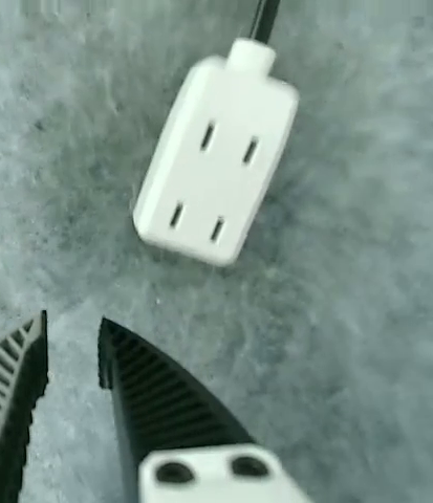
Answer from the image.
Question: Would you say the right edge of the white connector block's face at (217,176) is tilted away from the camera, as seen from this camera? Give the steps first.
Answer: Normal (right, down, forward): [0.24, 0.28, -0.93]
Result: yes

